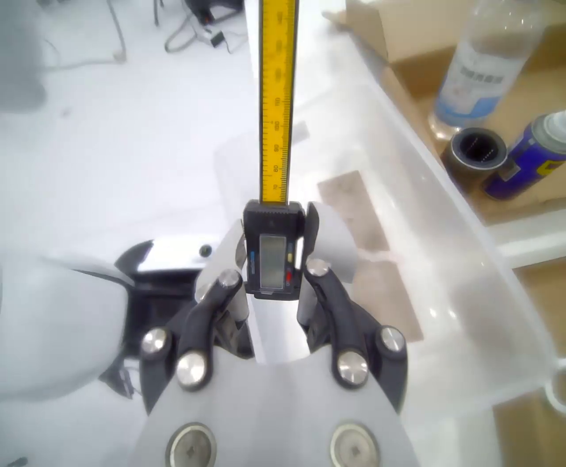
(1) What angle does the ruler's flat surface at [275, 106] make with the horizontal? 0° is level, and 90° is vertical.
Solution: 48°
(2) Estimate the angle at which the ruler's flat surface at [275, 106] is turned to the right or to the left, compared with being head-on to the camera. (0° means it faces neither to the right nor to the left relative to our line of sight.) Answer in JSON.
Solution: {"direction": "left", "degrees": 5}
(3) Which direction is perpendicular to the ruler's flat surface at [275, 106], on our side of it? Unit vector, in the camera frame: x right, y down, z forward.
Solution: x=-0.06, y=0.50, z=-0.86
